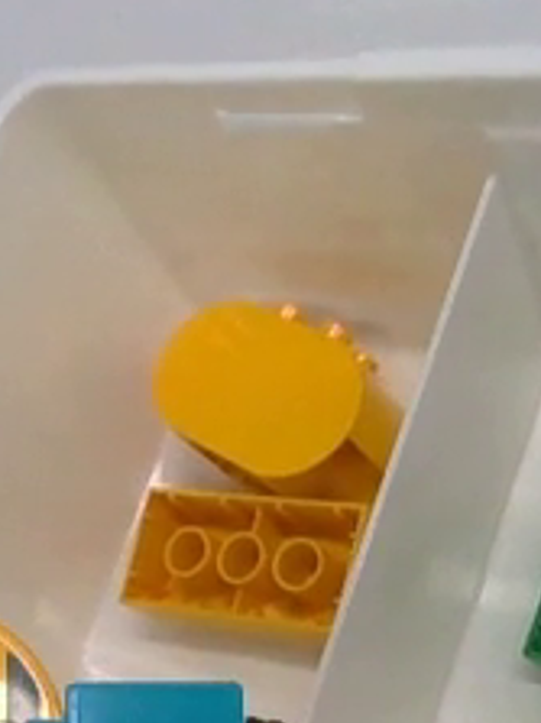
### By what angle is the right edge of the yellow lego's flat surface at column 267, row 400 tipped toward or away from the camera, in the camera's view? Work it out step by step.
Normal (right, down, forward): [-0.44, -0.45, -0.78]
Result: 29 deg toward the camera

